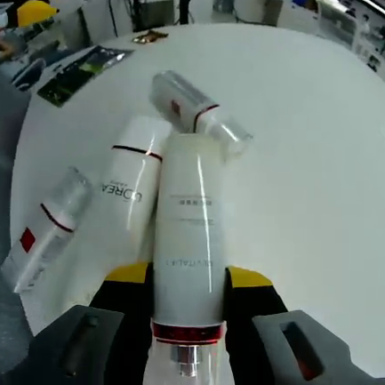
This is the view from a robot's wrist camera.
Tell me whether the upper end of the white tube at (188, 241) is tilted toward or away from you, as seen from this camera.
away from me
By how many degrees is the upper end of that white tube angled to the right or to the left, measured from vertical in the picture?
2° to the right
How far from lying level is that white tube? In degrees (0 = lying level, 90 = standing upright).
1°
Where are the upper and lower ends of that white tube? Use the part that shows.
(192, 134) and (184, 345)
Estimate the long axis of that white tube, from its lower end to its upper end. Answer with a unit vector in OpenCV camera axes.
(0.03, -0.91, 0.41)
